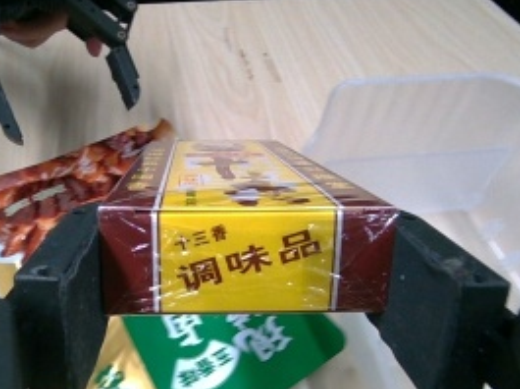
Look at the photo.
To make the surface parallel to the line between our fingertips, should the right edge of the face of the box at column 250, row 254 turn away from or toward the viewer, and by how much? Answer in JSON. {"turn": "toward", "degrees": 1}
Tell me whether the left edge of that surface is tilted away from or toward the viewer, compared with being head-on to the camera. Toward.
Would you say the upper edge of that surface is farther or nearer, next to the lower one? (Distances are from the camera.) Nearer.
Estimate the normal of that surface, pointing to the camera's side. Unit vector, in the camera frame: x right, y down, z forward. (0.17, 0.21, -0.96)
